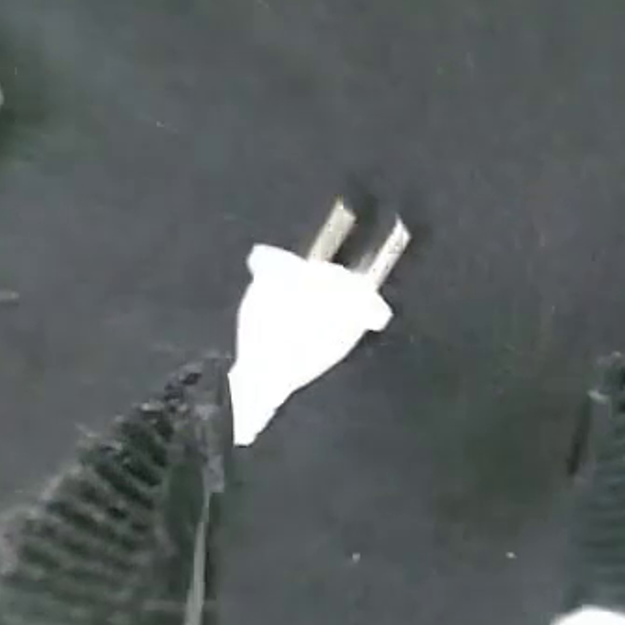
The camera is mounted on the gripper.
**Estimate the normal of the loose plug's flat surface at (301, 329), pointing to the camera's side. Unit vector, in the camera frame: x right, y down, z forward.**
(0.10, 0.32, -0.94)

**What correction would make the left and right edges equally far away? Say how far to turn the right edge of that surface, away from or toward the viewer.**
Turn it 6° toward the viewer

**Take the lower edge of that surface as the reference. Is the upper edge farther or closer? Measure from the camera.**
Closer

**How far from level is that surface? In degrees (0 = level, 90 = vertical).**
0°

